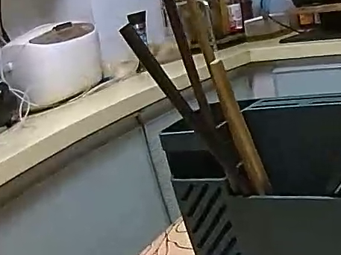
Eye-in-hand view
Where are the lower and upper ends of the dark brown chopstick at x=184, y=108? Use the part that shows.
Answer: x=249, y=189 and x=124, y=26
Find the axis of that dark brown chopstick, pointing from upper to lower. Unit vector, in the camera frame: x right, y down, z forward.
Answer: [0.62, 0.72, 0.32]
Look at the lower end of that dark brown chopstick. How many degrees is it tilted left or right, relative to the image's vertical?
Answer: 38 degrees right
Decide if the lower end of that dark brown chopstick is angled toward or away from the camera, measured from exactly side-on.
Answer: Away from the camera
